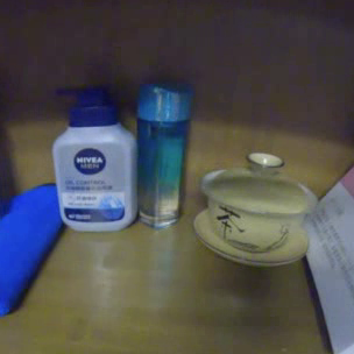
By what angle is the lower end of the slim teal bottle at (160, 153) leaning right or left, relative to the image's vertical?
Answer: left by 4 deg
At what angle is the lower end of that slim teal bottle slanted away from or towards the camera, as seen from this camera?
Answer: away by 17 deg
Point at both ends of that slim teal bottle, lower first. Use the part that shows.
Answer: (156, 227) and (166, 82)
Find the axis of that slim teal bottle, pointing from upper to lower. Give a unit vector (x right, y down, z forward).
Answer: [-0.07, 0.94, 0.34]
